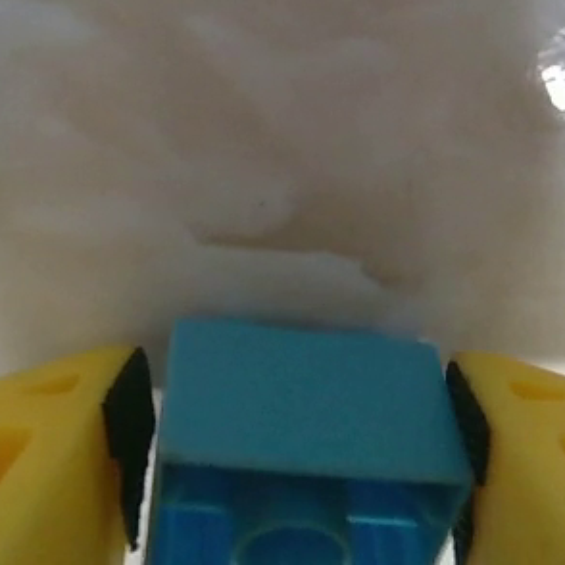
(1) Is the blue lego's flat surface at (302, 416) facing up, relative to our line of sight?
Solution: yes
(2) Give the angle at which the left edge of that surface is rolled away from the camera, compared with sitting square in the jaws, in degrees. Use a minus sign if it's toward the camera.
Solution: -7
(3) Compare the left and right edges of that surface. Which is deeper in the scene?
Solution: right
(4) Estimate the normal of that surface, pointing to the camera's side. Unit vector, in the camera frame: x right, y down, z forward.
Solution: (0.12, -0.72, -0.68)
